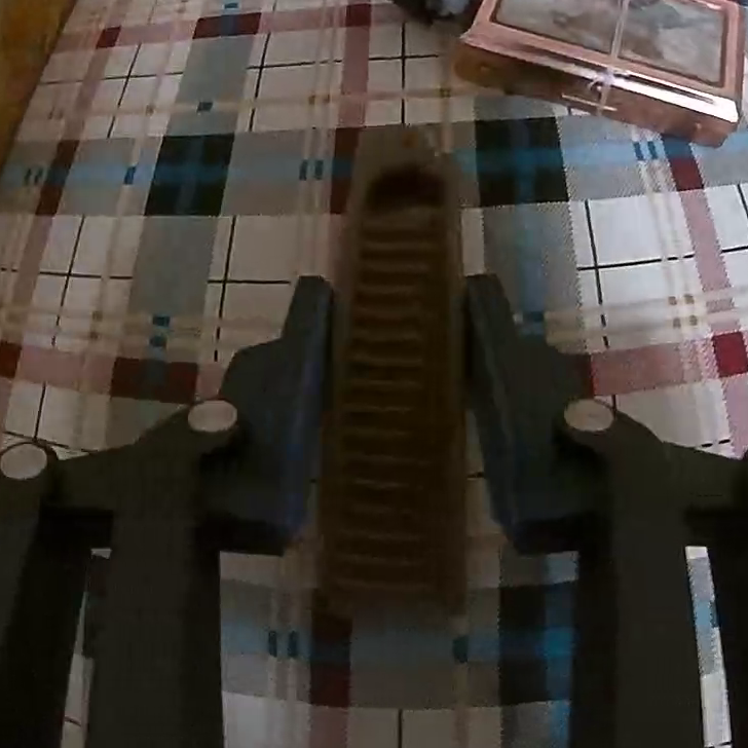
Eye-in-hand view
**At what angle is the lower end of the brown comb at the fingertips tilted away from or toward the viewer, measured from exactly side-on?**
20 degrees toward.

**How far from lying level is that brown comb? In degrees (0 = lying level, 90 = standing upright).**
3 degrees.

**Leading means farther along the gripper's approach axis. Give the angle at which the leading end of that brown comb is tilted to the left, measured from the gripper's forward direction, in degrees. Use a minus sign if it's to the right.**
-3

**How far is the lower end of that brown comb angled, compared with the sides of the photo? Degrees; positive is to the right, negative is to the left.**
-2

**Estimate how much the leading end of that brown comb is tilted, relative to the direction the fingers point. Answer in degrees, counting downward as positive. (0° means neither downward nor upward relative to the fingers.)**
-36

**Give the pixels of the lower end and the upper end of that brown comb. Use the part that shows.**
(388, 617) and (407, 126)

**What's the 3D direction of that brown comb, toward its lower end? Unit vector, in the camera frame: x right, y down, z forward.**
x=-0.05, y=0.95, z=-0.29

